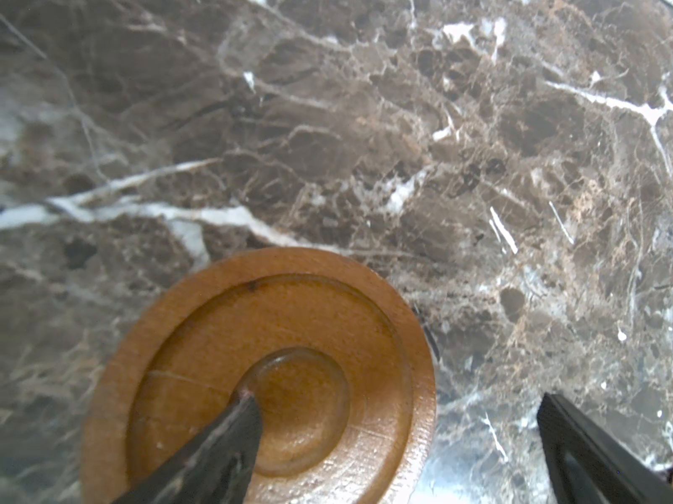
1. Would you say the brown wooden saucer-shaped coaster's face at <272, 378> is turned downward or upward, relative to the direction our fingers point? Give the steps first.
Normal (right, down, forward): (0.10, -0.03, -0.99)
Fingers: (0.19, -0.45, 0.87)
Result: Upward
